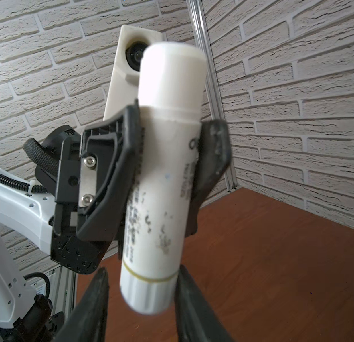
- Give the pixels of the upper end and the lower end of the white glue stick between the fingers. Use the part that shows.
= x=178, y=42 and x=144, y=314
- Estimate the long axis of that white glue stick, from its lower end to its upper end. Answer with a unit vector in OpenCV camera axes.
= (0.14, -0.97, -0.21)
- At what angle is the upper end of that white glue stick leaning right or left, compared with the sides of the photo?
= right by 7 deg
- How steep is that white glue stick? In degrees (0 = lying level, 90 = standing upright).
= 65 deg
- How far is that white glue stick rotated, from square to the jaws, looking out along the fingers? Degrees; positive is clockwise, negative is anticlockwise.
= 6
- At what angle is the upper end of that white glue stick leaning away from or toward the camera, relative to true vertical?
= away by 3 deg
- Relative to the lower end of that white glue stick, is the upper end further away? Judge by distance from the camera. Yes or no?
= no
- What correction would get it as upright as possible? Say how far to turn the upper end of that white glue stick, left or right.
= turn it left by 25 deg
